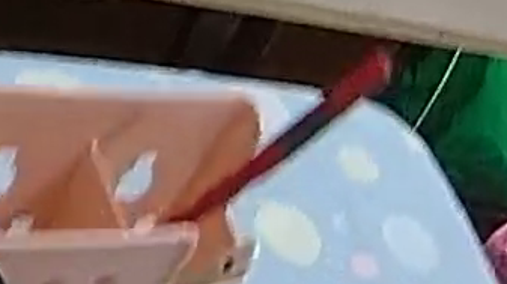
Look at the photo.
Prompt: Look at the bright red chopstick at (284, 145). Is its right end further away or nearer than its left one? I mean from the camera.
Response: nearer

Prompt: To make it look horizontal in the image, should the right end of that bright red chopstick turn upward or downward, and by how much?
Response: turn it 38° down

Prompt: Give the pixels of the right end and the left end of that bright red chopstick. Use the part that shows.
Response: (392, 54) and (171, 230)

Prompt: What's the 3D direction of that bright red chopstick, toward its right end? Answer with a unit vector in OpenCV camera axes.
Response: x=0.78, y=-0.56, z=-0.26

